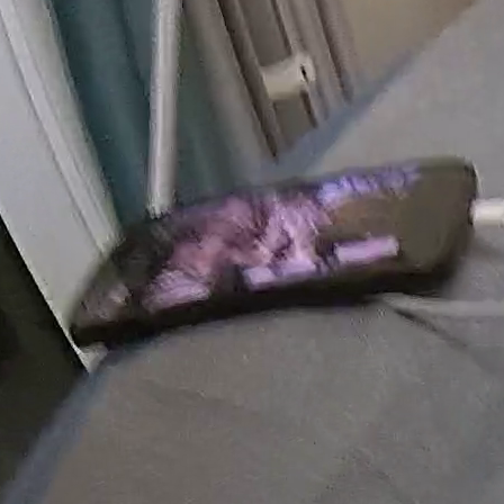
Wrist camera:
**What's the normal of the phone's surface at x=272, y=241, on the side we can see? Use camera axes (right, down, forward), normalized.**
[-0.31, -0.81, -0.49]

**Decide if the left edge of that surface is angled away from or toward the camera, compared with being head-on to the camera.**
Away from the camera.

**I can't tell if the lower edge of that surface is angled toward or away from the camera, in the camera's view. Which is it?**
Toward the camera.

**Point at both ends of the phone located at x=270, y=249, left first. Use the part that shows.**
x=67, y=305 and x=480, y=211

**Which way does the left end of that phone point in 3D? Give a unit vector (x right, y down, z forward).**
[-0.93, 0.16, 0.33]

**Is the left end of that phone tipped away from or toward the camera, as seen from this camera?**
Away from the camera.

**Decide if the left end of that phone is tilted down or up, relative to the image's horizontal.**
Down.

